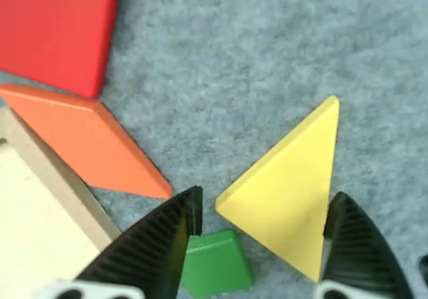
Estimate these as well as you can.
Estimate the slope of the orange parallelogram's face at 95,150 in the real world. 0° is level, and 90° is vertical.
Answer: 4°
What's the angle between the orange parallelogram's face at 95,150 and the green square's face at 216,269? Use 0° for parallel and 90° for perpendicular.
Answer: 5°
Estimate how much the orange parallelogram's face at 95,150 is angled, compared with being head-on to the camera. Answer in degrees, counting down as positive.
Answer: 36
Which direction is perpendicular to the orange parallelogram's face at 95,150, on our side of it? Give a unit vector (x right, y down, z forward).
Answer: (-0.07, 0.54, -0.84)
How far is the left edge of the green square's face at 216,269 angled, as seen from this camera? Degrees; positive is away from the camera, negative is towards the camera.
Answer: 5
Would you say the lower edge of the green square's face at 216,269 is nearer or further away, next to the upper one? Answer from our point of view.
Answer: further away
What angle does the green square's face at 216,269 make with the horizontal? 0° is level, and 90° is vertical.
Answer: 2°
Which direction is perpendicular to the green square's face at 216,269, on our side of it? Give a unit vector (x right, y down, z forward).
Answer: (-0.07, 0.47, -0.88)
